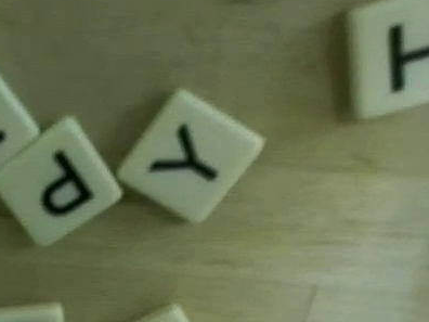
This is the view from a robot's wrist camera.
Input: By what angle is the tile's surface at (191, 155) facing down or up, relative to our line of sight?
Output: down by 15°
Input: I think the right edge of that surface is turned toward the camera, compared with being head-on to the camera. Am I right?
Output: no
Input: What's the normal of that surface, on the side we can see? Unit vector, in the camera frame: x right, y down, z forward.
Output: (0.24, 0.26, -0.93)
